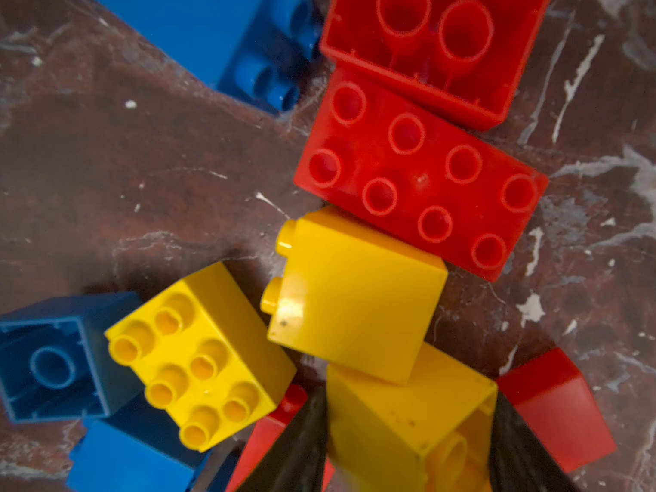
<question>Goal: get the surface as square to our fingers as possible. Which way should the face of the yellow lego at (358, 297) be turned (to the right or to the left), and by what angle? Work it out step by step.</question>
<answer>Normal (right, down, forward): x=-0.25, y=0.22, z=-0.94
Fingers: x=0.21, y=-0.48, z=0.85
Result: turn it right by 1°</answer>
